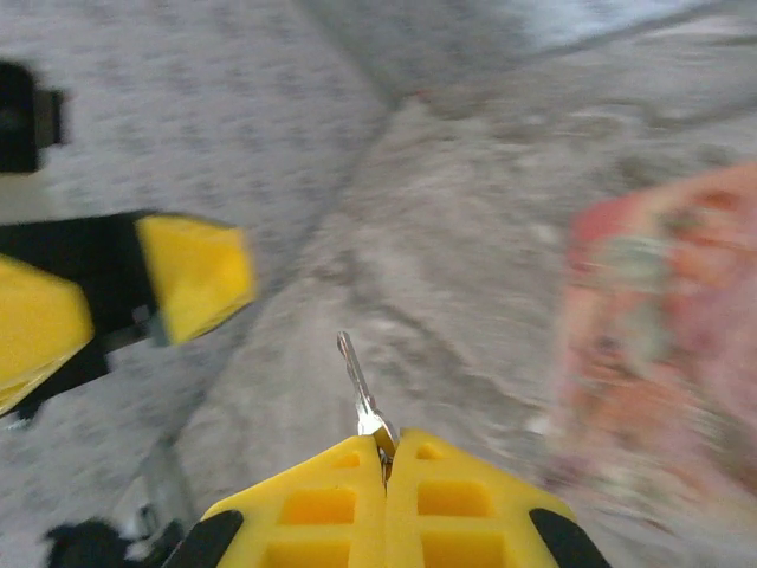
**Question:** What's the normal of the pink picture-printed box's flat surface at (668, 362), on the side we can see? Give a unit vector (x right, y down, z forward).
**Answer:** (-0.65, -0.53, -0.55)

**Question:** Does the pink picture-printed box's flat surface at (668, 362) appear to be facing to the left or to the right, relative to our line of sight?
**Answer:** Left.

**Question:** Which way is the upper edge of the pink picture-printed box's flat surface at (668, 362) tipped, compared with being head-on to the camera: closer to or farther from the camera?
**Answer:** Farther.

